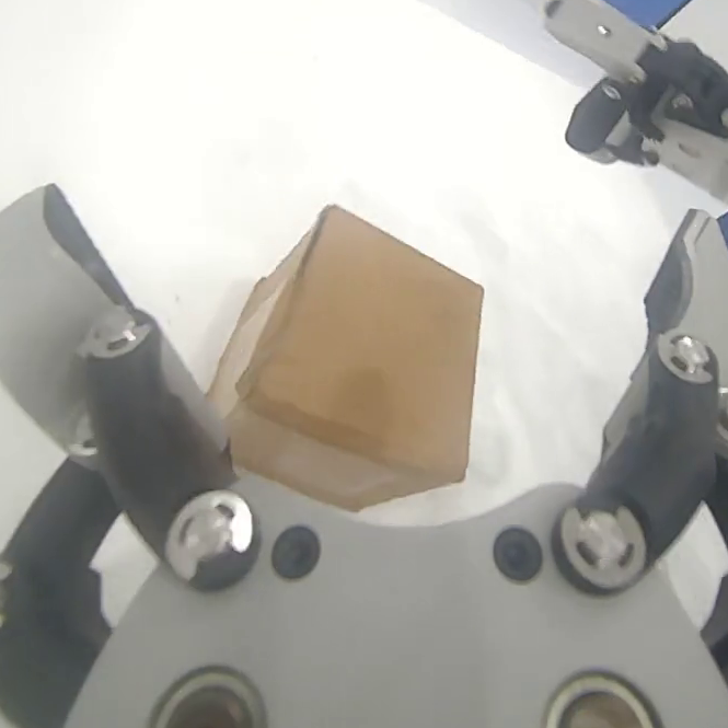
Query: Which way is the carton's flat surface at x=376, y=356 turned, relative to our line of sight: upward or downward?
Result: Up
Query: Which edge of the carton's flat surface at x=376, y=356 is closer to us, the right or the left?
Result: Left
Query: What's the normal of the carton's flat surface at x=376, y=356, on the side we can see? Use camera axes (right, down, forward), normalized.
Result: [0.48, -0.33, -0.82]
